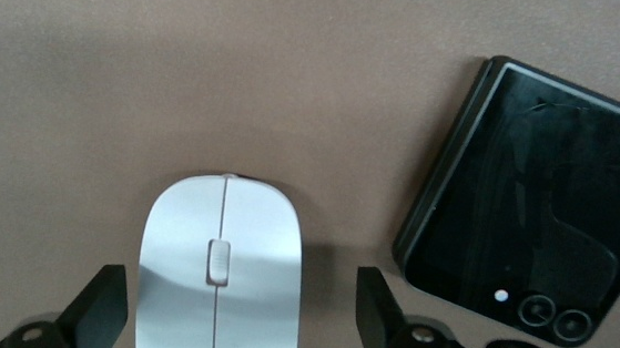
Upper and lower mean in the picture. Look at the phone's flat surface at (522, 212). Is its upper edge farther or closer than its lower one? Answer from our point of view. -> closer
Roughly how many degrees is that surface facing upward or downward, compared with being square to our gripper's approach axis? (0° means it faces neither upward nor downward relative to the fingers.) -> 6 deg down
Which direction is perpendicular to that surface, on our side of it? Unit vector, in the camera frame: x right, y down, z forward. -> x=0.01, y=0.27, z=-0.96
